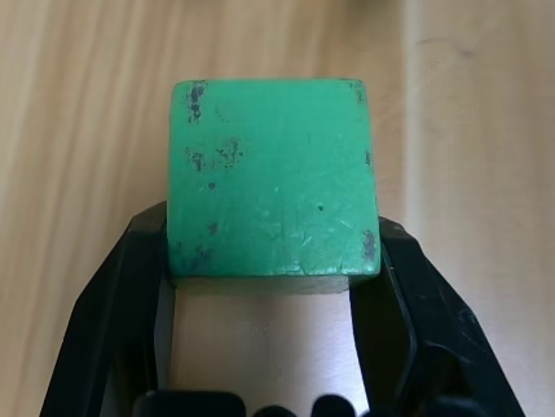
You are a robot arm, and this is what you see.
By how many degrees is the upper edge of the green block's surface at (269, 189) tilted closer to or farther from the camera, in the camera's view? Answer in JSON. {"direction": "farther", "degrees": 16}
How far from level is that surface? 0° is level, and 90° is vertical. 5 degrees.
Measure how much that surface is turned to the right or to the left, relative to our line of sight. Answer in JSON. {"direction": "right", "degrees": 4}
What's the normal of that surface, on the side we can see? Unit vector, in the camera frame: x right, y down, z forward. [0.08, -0.23, -0.97]
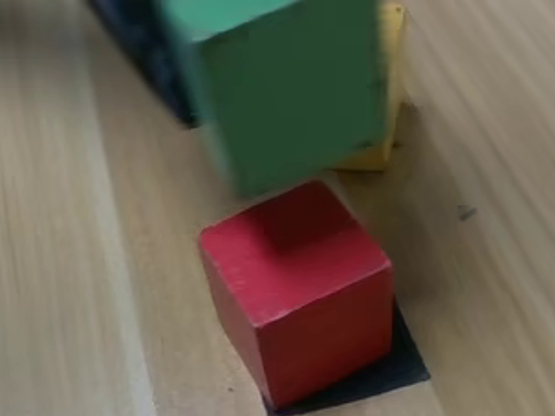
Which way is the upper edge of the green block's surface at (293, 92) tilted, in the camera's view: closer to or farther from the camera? Closer.
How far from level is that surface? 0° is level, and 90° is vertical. 78 degrees.
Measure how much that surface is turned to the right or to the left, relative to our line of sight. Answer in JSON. {"direction": "right", "degrees": 17}
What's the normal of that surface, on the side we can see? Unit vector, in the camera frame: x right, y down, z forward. [0.26, 0.45, -0.85]
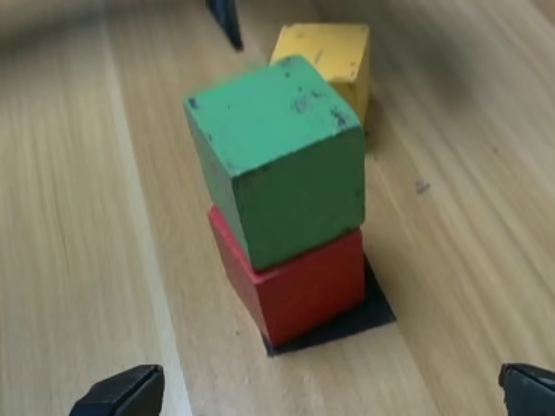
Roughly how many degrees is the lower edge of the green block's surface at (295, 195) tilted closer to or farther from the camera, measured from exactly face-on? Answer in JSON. {"direction": "farther", "degrees": 38}
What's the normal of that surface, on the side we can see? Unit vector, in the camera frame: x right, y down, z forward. [0.38, 0.57, -0.72]
